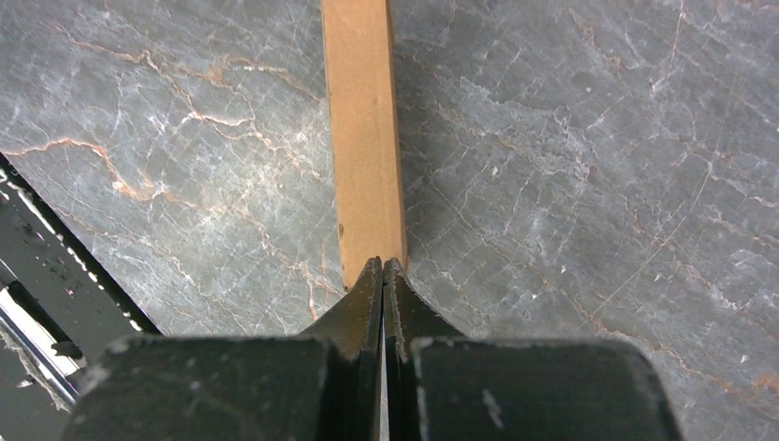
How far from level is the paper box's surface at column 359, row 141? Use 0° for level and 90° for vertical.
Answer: 9°
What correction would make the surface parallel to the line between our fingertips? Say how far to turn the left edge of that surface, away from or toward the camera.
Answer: Turn it 10° toward the camera
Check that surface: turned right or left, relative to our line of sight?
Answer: Left
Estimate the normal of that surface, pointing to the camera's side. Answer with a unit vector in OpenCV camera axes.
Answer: x=-0.17, y=0.04, z=-0.98
